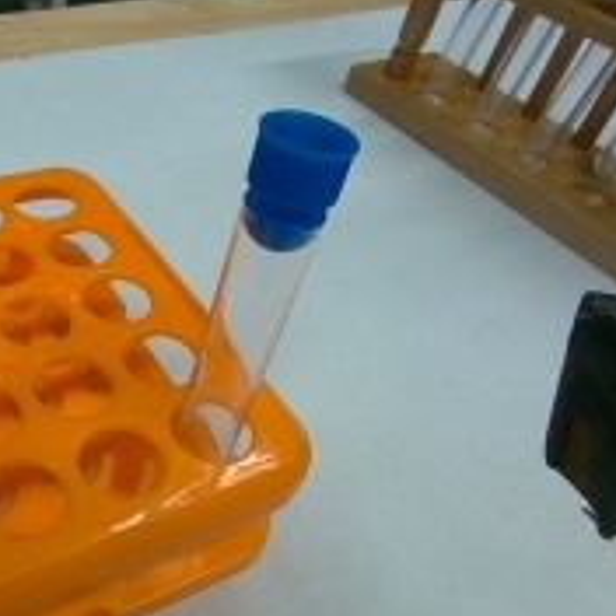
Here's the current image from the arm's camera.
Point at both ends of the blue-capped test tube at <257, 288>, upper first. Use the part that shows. <319, 115> and <197, 456>
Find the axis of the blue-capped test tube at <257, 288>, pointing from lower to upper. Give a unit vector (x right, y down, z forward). (0.31, -0.74, -0.60)
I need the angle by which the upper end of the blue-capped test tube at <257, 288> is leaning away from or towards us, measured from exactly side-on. 39 degrees towards
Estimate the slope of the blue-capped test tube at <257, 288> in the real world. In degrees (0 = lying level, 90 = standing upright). 88 degrees
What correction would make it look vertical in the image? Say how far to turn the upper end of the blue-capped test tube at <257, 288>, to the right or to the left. turn it 20 degrees left
